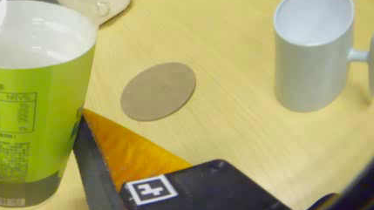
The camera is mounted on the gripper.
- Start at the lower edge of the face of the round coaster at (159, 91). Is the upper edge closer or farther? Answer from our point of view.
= farther
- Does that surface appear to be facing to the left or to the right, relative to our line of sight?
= left
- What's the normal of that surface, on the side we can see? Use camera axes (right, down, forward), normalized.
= x=-0.25, y=-0.59, z=-0.77
